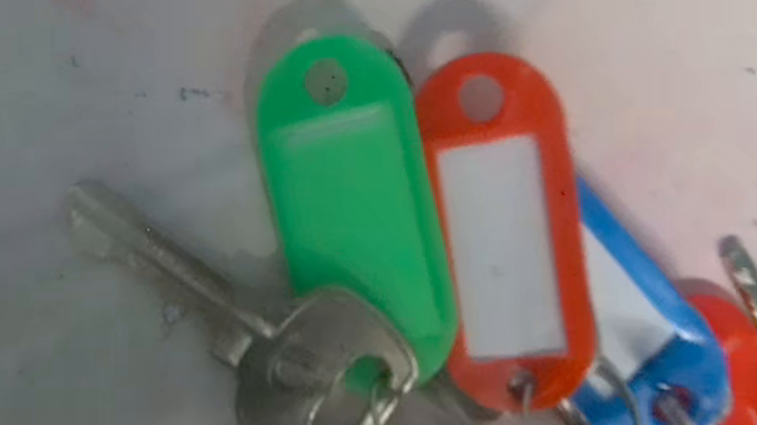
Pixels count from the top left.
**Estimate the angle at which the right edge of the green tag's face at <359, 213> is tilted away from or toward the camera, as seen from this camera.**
4 degrees away from the camera

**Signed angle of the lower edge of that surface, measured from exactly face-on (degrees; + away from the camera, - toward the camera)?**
10

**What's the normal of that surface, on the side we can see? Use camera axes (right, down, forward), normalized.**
[0.09, 0.17, -0.98]

